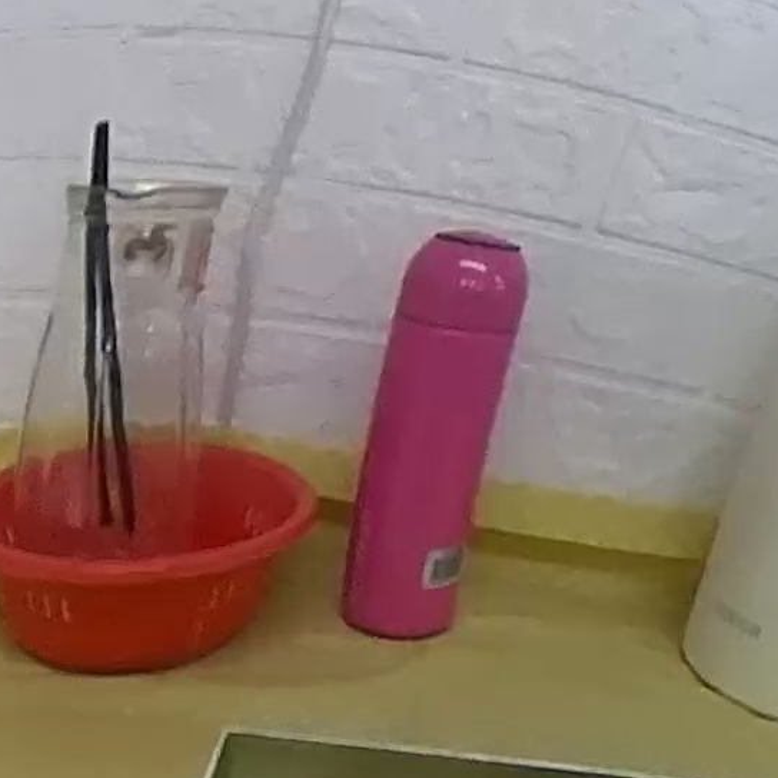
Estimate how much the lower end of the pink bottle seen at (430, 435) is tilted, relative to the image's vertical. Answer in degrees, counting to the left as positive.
13
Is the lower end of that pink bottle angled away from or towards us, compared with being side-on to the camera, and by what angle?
away from us by 13°
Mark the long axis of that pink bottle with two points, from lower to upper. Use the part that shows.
(392, 640) and (484, 233)
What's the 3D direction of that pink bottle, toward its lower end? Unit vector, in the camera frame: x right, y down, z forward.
(-0.17, 0.97, 0.18)
